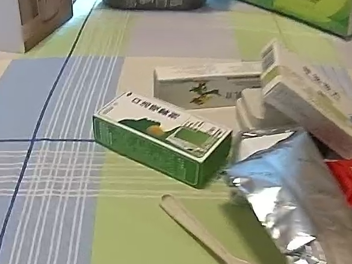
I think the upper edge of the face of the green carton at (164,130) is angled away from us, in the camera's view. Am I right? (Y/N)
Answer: Y
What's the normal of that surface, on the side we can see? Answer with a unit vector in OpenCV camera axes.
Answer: [0.05, -0.79, -0.62]
